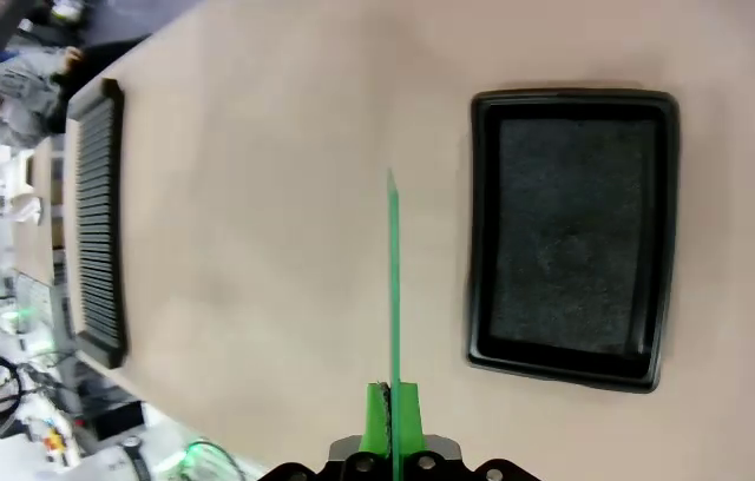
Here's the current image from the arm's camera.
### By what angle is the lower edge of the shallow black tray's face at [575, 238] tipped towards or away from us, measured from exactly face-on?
Away from us by 2 degrees.

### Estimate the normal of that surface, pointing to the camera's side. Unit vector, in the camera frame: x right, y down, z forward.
(-0.50, 0.05, -0.86)

